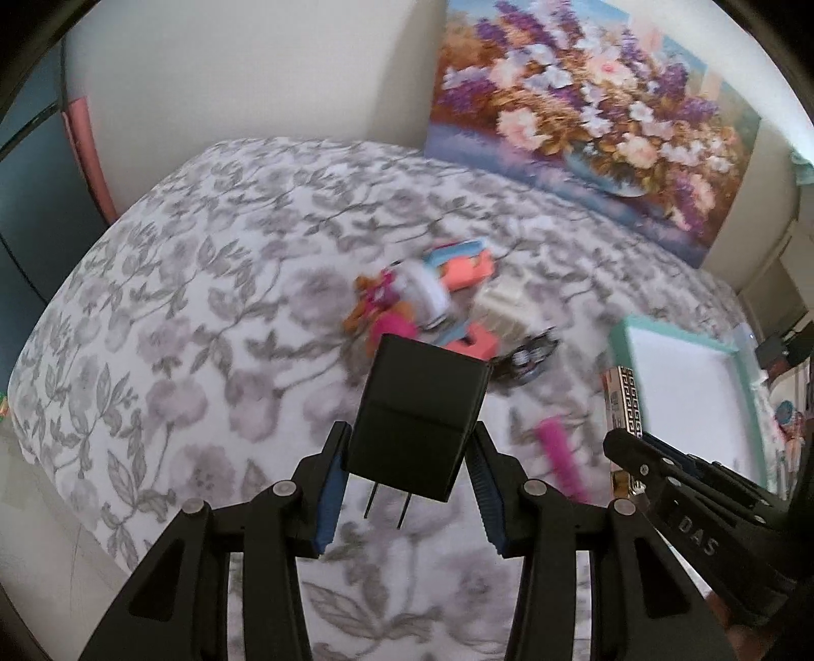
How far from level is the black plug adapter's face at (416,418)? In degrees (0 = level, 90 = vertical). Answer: 20 deg
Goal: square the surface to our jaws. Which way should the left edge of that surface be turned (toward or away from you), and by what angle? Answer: turn it 4 deg toward me
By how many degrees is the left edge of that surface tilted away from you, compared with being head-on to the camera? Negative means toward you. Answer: 1
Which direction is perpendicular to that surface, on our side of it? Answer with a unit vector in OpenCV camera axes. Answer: x=-0.05, y=-0.29, z=-0.96
